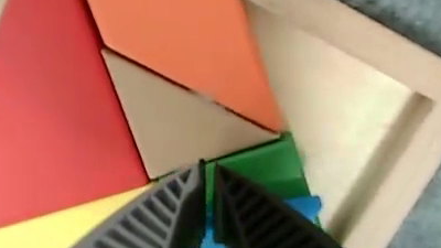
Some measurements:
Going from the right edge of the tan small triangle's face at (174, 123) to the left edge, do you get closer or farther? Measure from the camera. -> farther
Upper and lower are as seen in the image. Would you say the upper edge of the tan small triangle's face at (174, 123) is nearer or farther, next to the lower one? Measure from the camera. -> nearer
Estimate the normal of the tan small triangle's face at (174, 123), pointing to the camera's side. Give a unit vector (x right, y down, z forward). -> [-0.08, 0.38, -0.92]
